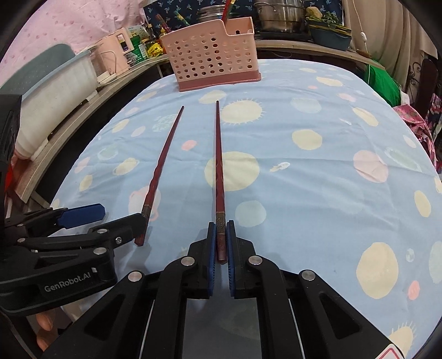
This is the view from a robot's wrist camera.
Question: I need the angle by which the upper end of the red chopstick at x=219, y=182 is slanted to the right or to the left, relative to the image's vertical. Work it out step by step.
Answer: Ends: upper x=217, y=101; lower x=222, y=264
Result: 2 degrees to the left.

